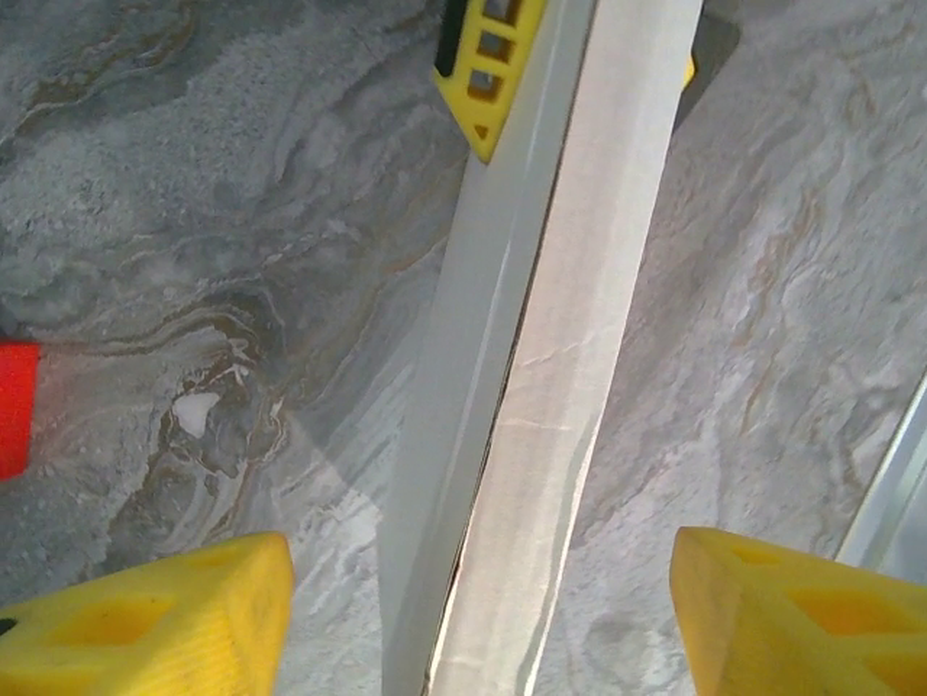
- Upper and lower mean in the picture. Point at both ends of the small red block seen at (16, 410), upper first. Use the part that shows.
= (20, 343) and (12, 478)
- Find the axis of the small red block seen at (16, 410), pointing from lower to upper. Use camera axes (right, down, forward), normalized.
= x=0.14, y=-0.99, z=-0.09
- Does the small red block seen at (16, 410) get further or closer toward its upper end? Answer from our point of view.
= closer
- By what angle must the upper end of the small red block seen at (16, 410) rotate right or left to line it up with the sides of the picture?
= turn it 4 deg left
